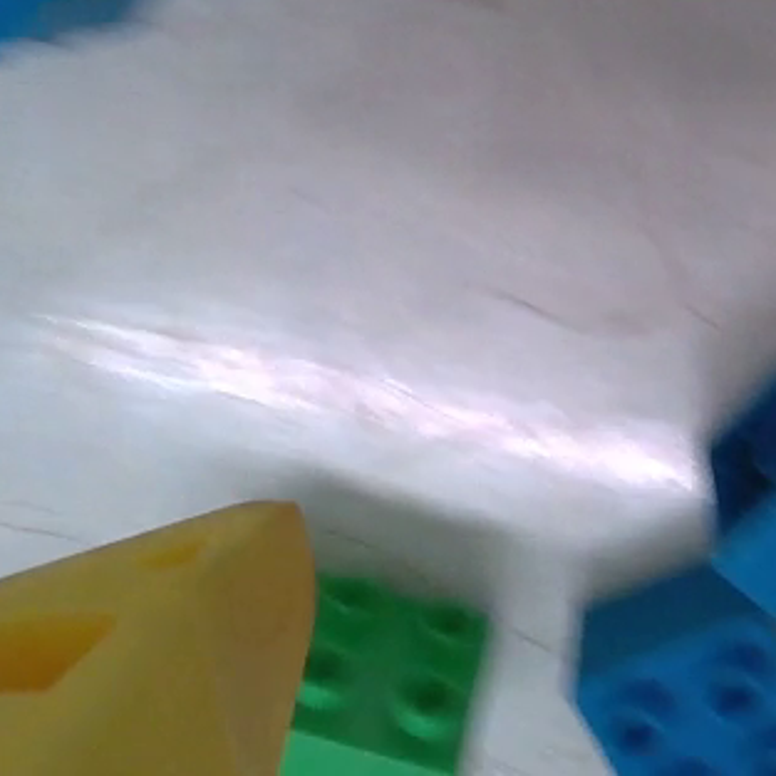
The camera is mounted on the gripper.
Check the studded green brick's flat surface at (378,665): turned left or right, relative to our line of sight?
Right

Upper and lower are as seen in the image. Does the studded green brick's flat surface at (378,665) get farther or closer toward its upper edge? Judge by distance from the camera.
Farther

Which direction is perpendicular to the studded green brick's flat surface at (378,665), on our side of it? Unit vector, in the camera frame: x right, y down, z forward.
(0.17, -0.79, -0.59)

